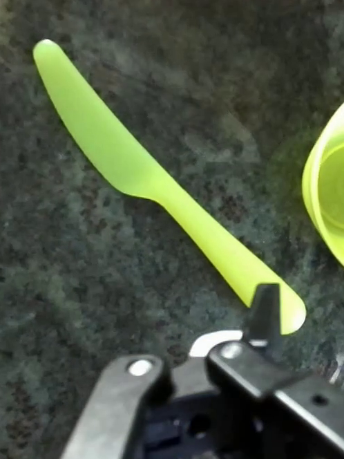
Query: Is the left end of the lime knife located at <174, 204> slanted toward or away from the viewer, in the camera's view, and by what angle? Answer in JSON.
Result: {"direction": "away", "degrees": 3}
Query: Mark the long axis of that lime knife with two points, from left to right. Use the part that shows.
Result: <21, 57> and <301, 325>
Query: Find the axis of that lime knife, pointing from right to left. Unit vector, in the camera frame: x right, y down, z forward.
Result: x=-0.71, y=-0.70, z=0.02
